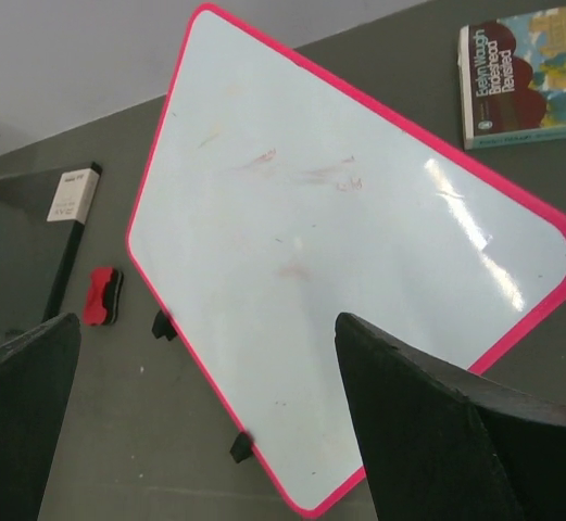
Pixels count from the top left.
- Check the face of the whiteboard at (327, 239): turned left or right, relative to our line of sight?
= left
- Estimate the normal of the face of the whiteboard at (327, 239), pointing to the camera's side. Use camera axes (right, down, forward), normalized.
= [-0.67, 0.08, -0.73]
